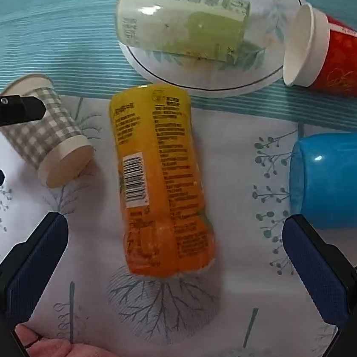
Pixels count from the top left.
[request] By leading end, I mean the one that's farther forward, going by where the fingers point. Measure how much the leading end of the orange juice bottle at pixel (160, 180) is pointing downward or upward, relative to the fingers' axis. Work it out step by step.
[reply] Ends: upper (150, 84); lower (172, 276)
Axis, lower to upper (right, down, forward): x=-0.12, y=-0.98, z=0.13
Fingers: x=-0.02, y=-0.38, z=0.93
Result: upward by 60 degrees
